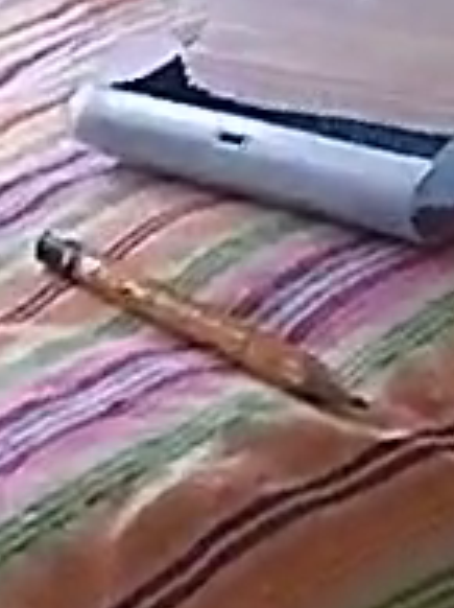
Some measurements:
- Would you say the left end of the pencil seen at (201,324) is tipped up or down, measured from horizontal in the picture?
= up
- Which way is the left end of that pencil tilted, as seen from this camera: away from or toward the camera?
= away
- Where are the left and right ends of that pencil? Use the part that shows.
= (34,247) and (366,404)
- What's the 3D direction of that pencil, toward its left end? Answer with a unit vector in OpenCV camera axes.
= x=-0.58, y=-0.25, z=0.78
